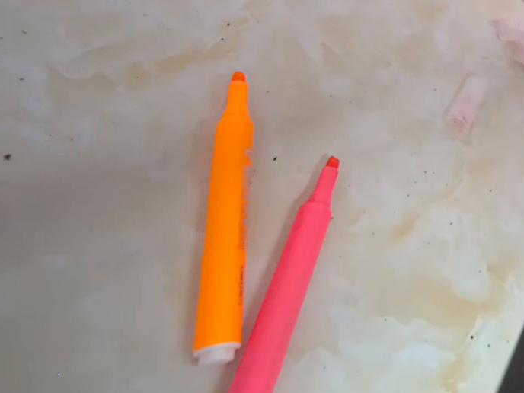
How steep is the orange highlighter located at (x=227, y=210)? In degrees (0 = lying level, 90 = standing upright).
1 deg
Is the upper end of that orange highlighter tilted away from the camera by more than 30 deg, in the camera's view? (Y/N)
N
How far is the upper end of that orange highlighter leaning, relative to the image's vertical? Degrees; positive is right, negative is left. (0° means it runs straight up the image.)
4
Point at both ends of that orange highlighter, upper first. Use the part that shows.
(x=238, y=71) and (x=215, y=364)
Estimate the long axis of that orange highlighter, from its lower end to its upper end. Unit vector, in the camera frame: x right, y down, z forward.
[-0.02, -0.94, 0.35]
